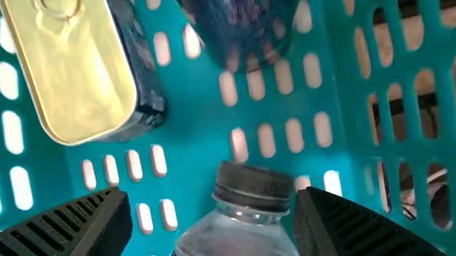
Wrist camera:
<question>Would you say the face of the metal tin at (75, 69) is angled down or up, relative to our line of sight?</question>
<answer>up</answer>
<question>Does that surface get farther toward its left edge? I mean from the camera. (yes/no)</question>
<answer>yes</answer>
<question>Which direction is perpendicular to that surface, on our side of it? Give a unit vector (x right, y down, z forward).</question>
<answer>[-0.13, -0.09, -0.99]</answer>
